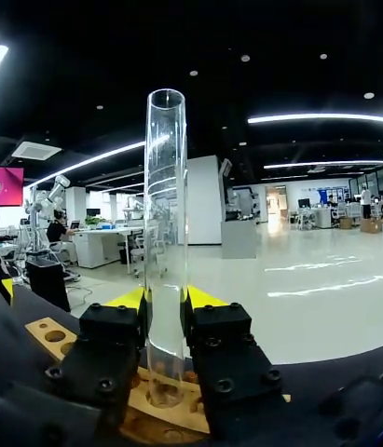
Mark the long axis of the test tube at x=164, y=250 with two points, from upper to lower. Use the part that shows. x=166, y=89 and x=165, y=407
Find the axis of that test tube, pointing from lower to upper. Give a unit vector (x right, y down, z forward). (0.00, -1.00, 0.03)
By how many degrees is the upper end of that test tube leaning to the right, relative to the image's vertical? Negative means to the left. 0
